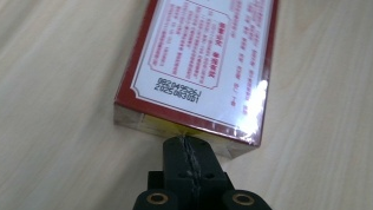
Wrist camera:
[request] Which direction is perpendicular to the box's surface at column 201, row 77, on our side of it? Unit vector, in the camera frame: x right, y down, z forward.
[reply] x=0.27, y=-0.37, z=-0.89
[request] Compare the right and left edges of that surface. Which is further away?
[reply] right
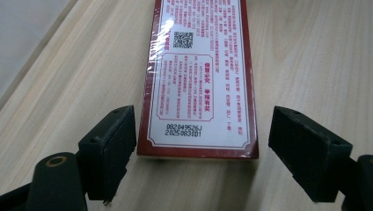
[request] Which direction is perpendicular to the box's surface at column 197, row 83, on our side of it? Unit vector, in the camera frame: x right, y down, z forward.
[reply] x=0.02, y=-0.32, z=-0.95
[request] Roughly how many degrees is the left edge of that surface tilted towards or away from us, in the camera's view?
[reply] 4° towards
